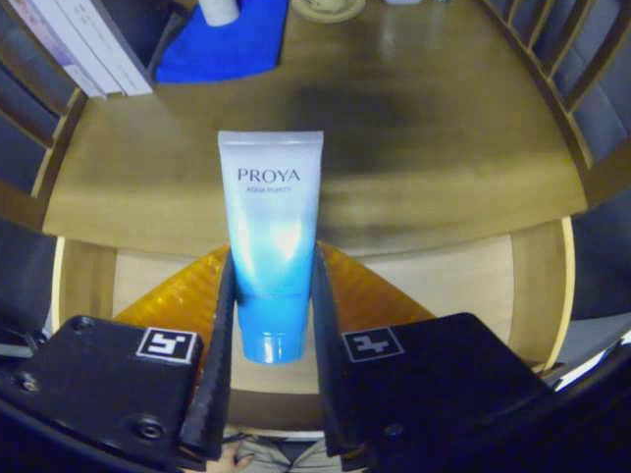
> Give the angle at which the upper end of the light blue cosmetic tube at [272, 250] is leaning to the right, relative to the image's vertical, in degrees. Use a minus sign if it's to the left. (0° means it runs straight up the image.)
1
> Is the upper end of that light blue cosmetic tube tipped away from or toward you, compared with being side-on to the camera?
Toward me.
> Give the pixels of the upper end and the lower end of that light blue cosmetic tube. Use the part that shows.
[275, 131] and [271, 363]
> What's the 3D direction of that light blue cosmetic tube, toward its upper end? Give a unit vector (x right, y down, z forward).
(0.05, -0.90, -0.43)
